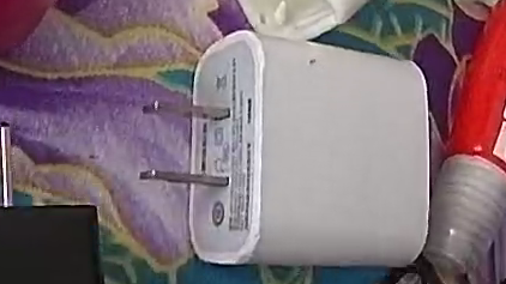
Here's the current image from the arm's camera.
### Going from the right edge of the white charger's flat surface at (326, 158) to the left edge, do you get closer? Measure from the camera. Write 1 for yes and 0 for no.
1

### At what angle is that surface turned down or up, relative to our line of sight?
7° up

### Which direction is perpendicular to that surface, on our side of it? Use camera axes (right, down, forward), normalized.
(0.50, -0.13, -0.85)

